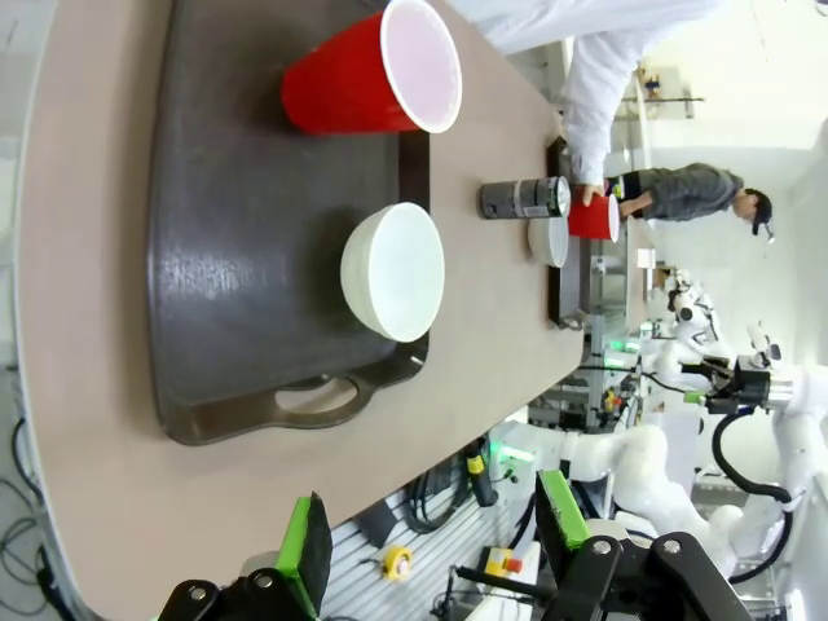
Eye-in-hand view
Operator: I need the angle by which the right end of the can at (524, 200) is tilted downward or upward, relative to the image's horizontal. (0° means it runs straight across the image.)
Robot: Up by 5 deg.
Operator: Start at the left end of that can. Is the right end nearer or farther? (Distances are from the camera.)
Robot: Nearer.
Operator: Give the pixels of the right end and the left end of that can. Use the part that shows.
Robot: (569, 196) and (478, 204)
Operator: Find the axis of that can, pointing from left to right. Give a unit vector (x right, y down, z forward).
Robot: x=0.82, y=0.02, z=-0.57
